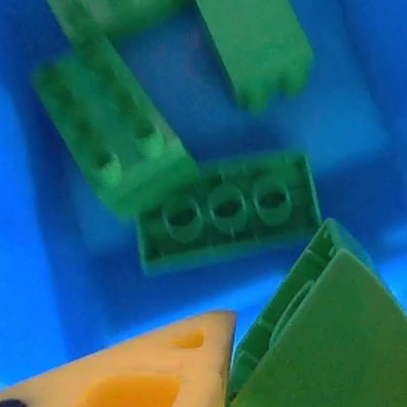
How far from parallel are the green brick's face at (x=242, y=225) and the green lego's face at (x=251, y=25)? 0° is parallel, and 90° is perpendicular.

0 deg.

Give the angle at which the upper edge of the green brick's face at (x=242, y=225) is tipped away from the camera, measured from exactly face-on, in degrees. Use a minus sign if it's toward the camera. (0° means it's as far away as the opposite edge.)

3

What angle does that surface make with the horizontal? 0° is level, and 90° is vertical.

3 deg.

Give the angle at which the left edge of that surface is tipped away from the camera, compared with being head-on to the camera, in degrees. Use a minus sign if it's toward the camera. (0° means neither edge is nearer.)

3

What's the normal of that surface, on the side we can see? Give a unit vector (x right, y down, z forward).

x=-0.11, y=-0.09, z=-0.99

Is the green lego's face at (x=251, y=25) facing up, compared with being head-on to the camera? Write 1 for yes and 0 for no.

1

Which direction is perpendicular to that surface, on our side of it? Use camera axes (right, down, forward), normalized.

x=-0.11, y=-0.09, z=-0.99

